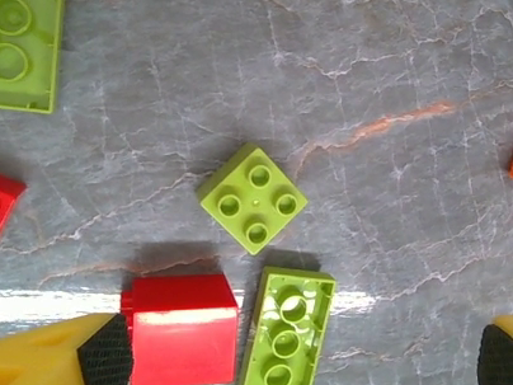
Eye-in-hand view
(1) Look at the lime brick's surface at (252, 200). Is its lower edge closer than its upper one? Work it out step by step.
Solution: Normal (right, down, forward): (0.23, 0.21, -0.95)
Result: no
